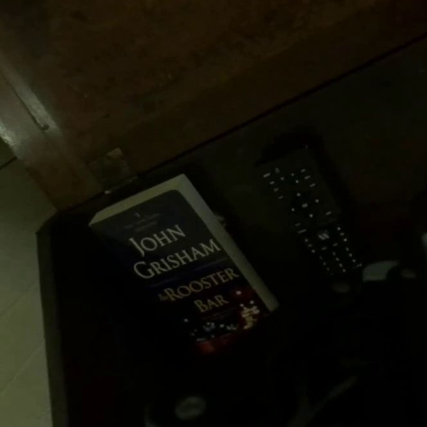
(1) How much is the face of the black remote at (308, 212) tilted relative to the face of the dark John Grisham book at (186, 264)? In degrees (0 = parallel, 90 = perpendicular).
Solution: 1 degree
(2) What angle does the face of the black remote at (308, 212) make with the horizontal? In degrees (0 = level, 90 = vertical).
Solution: 3 degrees
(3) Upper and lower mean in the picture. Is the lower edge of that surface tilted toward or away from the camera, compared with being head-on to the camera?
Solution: away from the camera
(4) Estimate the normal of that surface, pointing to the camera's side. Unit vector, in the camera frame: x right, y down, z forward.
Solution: [-0.28, 0.54, -0.80]
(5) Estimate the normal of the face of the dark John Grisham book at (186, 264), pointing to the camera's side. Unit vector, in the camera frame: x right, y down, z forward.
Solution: [-0.27, 0.54, -0.80]
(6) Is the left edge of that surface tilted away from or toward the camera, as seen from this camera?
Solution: away from the camera
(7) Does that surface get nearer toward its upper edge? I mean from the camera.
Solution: yes
